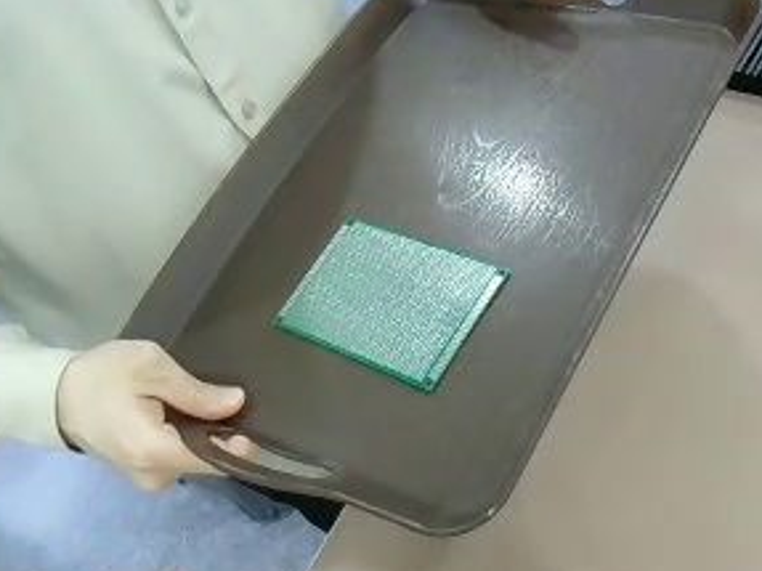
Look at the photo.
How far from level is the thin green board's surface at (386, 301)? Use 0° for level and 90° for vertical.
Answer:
4°
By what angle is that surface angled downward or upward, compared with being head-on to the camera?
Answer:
Upward by 37°
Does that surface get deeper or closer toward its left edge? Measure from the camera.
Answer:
Deeper
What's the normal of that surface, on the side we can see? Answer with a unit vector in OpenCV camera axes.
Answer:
(-0.40, -0.56, -0.72)
